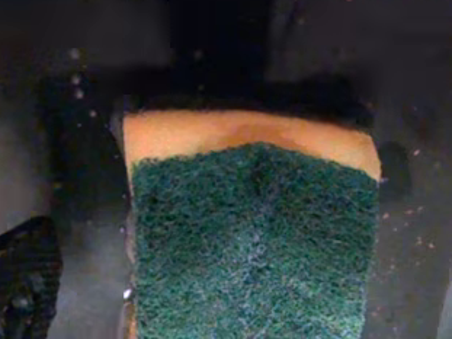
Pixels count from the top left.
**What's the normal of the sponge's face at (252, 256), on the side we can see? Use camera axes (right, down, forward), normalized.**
(0.10, 0.31, -0.95)

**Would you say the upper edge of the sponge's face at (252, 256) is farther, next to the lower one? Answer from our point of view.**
no

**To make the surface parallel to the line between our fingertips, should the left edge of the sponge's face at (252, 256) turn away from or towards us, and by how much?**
turn it away from us by 10°

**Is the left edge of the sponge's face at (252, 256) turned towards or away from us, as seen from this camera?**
towards us

